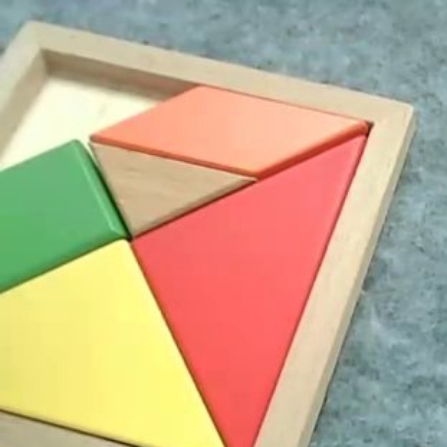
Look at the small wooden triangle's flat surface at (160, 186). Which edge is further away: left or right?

The left edge.

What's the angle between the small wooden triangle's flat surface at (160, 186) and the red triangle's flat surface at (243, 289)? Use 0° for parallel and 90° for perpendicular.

1 degree.

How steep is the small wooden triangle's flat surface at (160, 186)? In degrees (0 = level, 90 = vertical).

1 degree.

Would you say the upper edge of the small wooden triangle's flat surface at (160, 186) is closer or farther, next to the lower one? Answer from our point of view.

Farther.

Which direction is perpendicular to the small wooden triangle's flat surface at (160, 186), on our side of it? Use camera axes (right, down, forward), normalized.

(-0.28, -0.52, -0.81)

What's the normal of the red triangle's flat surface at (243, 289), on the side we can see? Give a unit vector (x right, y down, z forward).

(-0.27, -0.51, -0.82)

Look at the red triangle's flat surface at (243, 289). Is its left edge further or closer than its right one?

Further.

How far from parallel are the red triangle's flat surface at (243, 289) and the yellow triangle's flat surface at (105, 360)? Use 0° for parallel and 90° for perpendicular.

1 degree.

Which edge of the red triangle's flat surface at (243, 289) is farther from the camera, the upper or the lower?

The upper edge.

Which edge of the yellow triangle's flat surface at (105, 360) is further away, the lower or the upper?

The upper edge.

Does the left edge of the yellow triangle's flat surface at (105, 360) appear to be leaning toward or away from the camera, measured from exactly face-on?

Away from the camera.

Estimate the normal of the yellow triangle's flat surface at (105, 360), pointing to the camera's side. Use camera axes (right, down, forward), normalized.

(-0.29, -0.50, -0.82)

